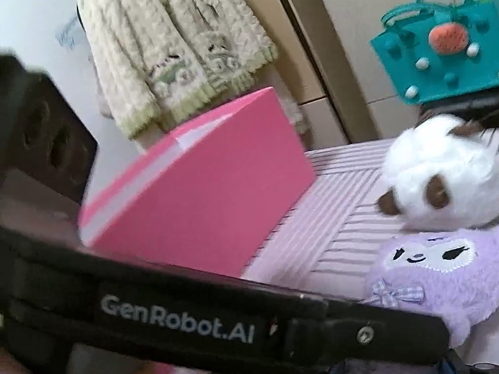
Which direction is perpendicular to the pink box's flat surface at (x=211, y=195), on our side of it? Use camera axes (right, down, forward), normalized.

(0.64, -0.11, -0.76)

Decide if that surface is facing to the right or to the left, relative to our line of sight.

right

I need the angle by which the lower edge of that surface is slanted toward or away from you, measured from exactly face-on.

7° toward

